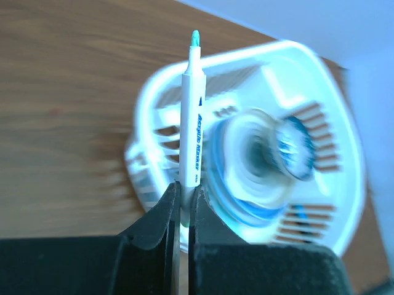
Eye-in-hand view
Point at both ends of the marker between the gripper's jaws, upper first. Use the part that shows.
x=196, y=30 and x=187, y=226
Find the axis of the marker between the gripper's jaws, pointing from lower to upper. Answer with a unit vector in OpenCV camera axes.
[0.05, -0.96, -0.27]
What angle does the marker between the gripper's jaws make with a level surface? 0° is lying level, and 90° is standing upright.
29°
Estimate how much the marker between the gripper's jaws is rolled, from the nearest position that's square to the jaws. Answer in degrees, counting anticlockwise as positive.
-3
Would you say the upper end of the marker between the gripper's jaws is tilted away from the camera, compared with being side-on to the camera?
no
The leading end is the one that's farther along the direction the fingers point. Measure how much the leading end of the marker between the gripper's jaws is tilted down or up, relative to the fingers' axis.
up by 58°
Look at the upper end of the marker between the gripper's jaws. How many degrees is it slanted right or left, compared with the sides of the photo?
right by 3°
